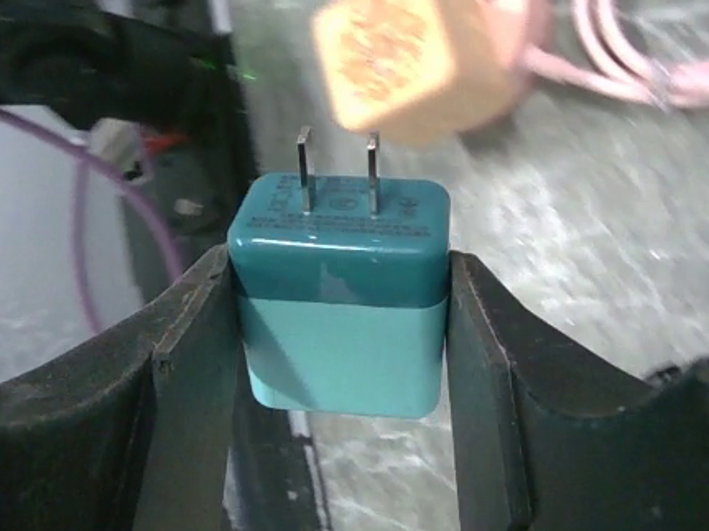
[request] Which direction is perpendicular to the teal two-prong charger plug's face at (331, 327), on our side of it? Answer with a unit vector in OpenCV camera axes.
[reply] x=-0.15, y=0.63, z=-0.76
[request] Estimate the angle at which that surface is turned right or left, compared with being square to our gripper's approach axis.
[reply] Left by 7°.
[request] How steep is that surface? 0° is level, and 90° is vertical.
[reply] 45°.
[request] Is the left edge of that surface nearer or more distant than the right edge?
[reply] More distant.
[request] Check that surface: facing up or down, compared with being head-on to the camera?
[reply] Down.
